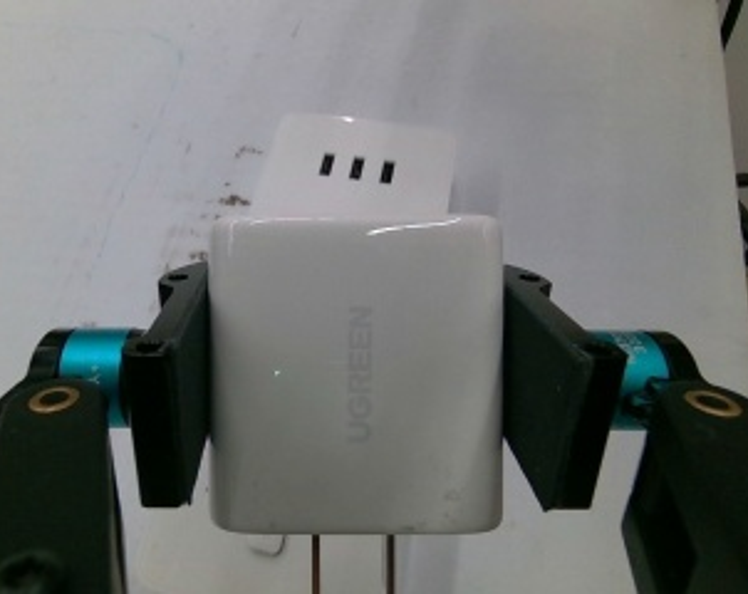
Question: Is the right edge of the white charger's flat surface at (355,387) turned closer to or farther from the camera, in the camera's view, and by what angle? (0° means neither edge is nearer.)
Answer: 3° farther from the camera.

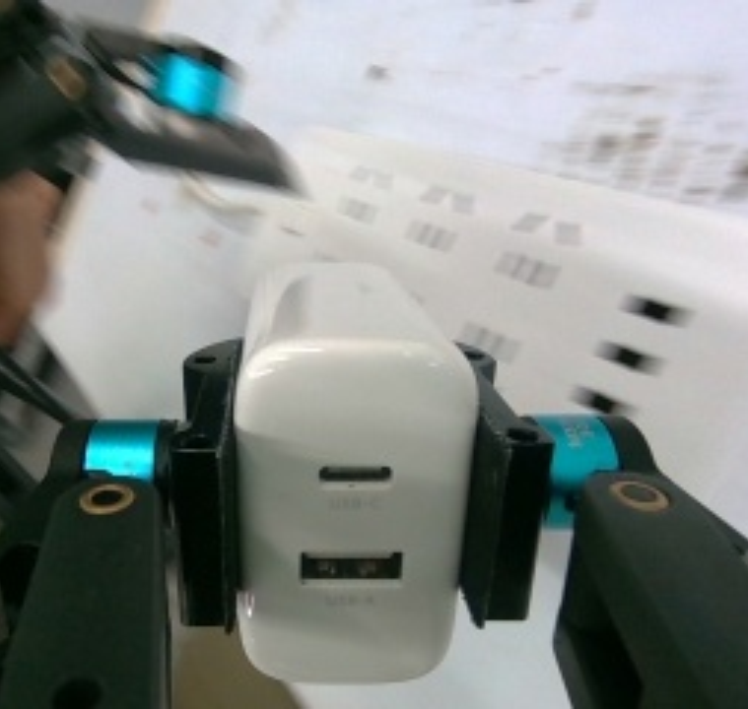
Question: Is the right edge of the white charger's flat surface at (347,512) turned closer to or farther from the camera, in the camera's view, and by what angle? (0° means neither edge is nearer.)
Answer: 6° farther from the camera.

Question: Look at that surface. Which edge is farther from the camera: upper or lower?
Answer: The lower edge.

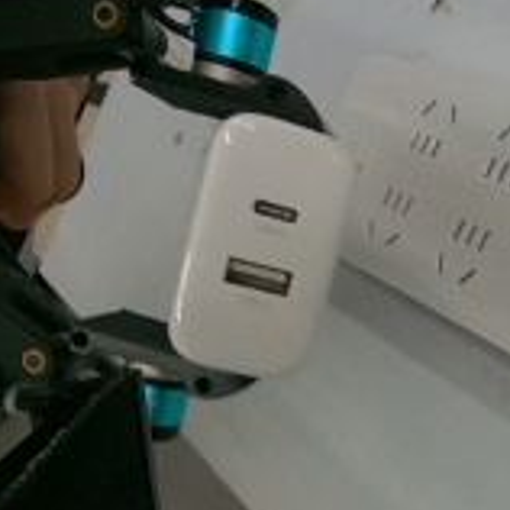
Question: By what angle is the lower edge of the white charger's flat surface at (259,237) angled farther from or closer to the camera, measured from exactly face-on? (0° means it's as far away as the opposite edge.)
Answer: 2° farther from the camera.

